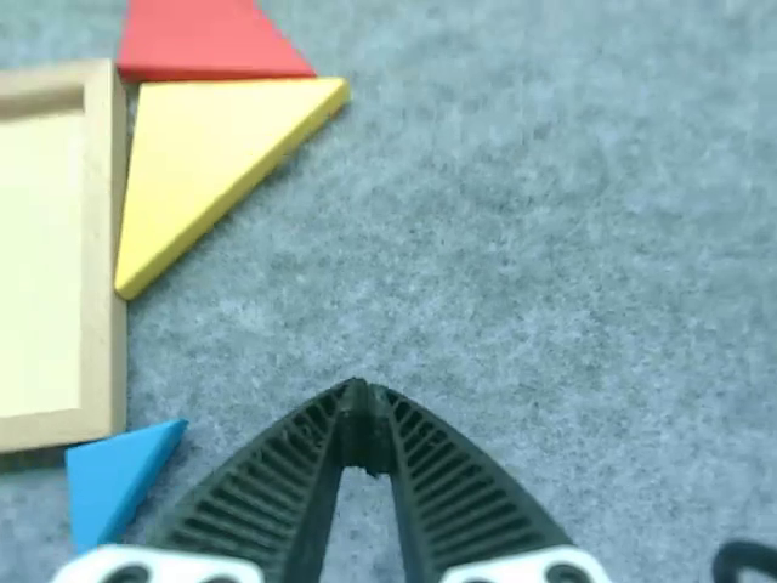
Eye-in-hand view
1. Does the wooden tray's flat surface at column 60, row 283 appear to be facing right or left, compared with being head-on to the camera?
left
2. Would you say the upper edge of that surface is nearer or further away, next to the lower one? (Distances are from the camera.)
further away
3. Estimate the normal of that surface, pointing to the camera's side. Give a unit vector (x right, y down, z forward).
[-0.10, -0.21, -0.97]
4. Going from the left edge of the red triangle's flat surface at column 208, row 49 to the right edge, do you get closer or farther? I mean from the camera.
closer
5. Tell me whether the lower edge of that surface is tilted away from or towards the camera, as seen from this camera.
towards
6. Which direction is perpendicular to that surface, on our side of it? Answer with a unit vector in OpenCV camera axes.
[-0.08, -0.24, -0.97]
